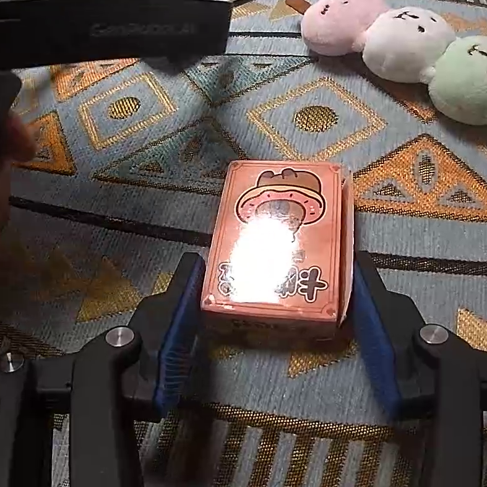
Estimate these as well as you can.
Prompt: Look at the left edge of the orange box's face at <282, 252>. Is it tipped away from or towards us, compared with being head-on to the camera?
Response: Away.

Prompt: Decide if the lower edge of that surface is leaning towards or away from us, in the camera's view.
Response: Towards.

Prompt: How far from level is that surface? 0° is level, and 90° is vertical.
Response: 4 degrees.

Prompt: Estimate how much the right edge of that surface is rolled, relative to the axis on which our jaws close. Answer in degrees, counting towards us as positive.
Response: 10

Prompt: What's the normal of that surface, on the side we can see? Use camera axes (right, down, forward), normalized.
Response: [-0.22, -0.43, -0.88]

